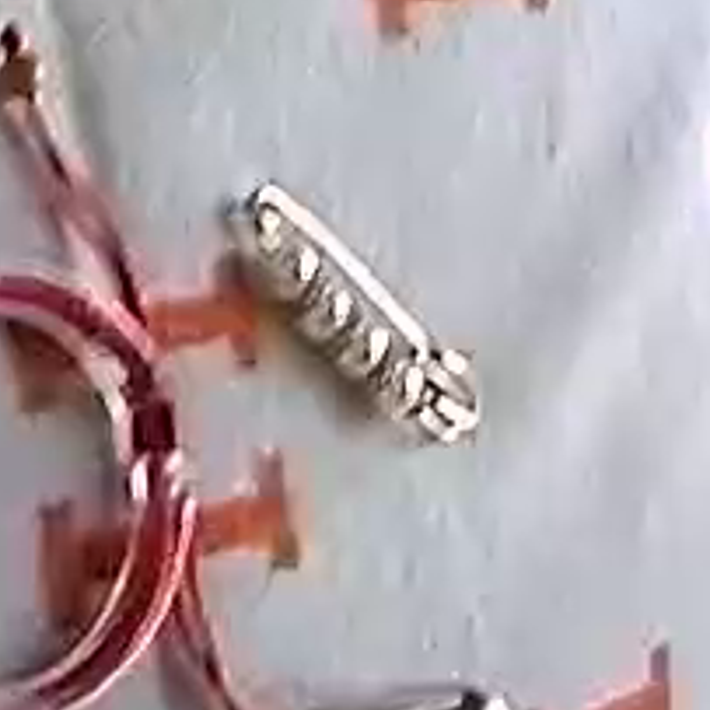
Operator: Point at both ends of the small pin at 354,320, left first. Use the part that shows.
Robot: 233,203 and 471,439
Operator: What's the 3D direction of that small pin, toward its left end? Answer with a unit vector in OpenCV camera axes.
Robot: (-0.66, -0.59, -0.46)
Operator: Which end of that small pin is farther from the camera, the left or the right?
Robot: right
